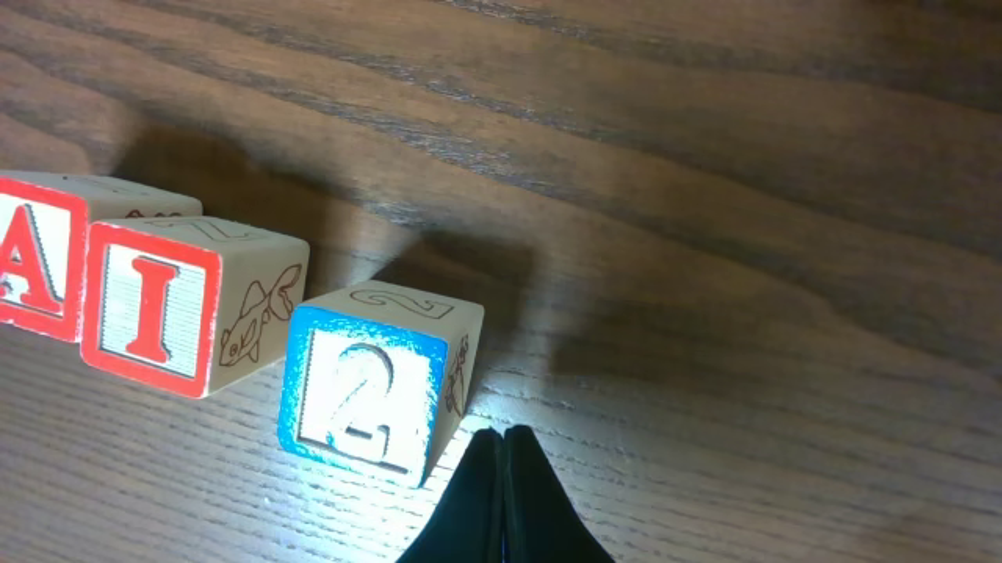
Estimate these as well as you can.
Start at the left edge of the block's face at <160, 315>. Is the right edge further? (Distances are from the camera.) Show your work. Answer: Normal (right, down, forward): (-0.18, 0.14, -0.97)
Result: no
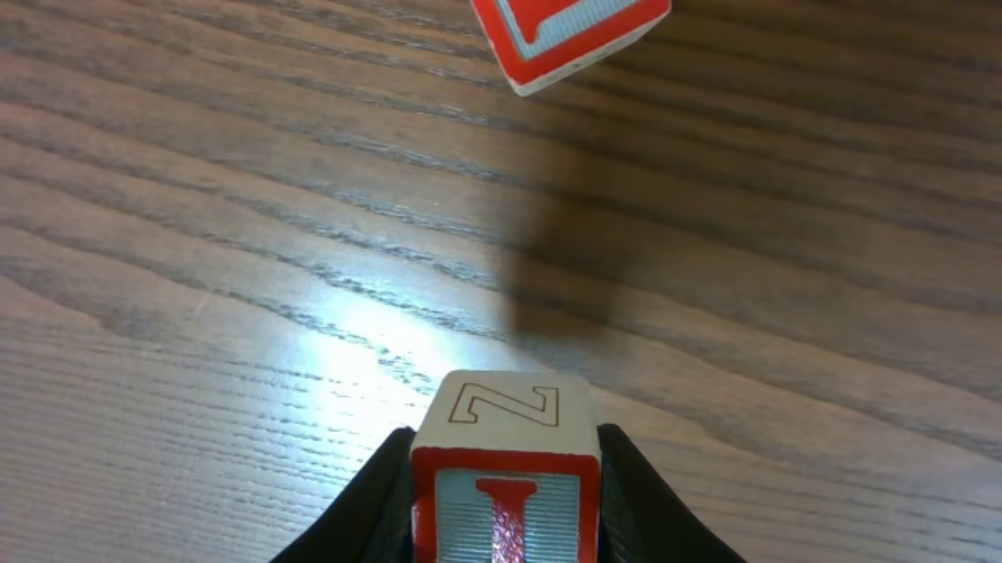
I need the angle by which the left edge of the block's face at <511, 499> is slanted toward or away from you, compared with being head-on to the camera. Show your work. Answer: Normal (right, down, forward): (-0.04, 0.20, -0.98)
Result: 2° away
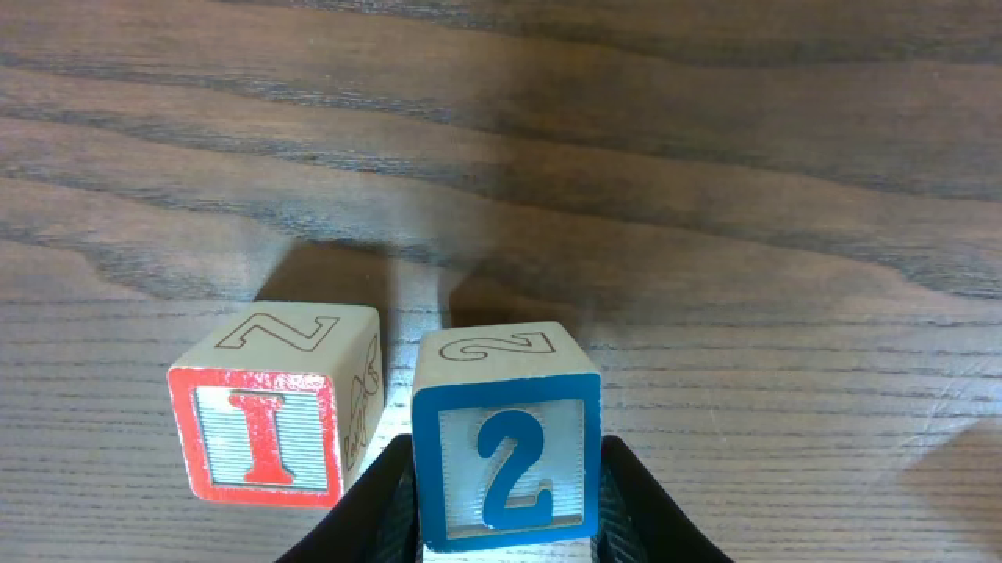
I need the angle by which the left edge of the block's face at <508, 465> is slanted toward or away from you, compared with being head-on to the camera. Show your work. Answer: Normal (right, down, forward): (0.10, 0.14, -0.99)
Result: 7° toward
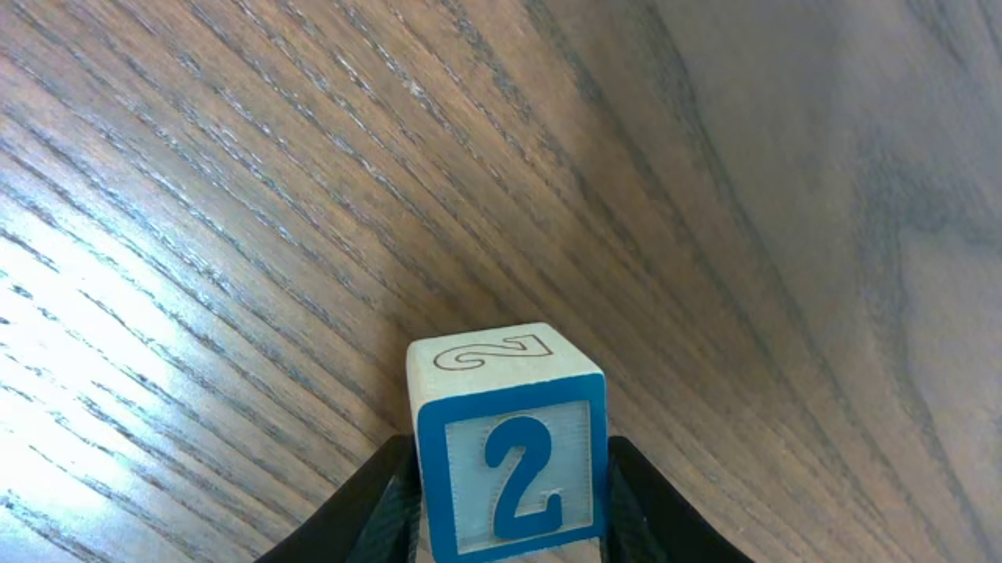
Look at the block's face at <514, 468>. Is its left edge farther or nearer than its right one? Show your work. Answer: Normal (right, down, forward): (0.22, 0.12, -0.97)
Result: nearer
